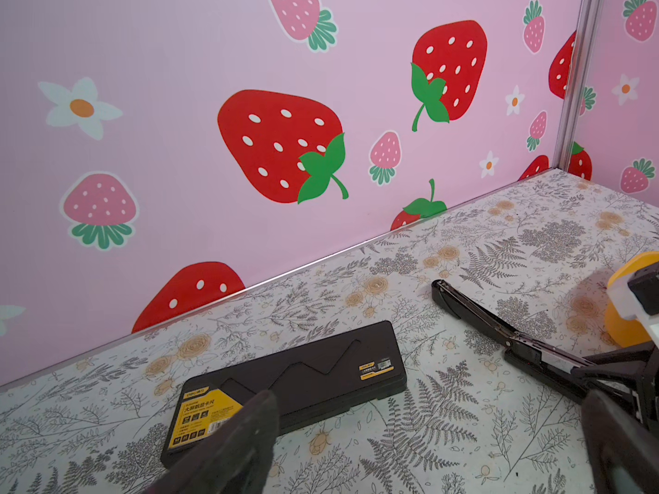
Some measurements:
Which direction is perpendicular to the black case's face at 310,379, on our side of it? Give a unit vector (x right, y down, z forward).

x=-0.21, y=-0.80, z=-0.56

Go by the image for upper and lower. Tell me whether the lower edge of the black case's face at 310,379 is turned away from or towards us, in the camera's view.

Towards

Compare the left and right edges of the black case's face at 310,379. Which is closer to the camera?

Right

